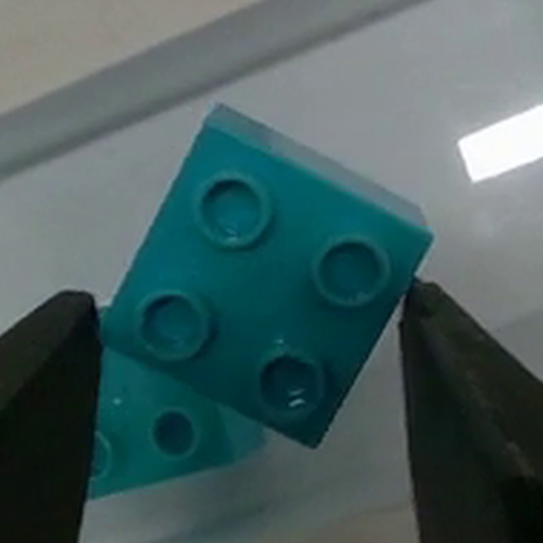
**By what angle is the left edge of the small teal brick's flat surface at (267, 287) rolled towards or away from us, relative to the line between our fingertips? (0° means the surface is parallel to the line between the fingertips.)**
away from us by 5°

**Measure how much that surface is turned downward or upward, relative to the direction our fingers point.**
upward by 42°

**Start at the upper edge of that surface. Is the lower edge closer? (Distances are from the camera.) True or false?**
false

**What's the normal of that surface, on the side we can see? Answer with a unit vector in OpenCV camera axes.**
x=-0.11, y=0.23, z=-0.97

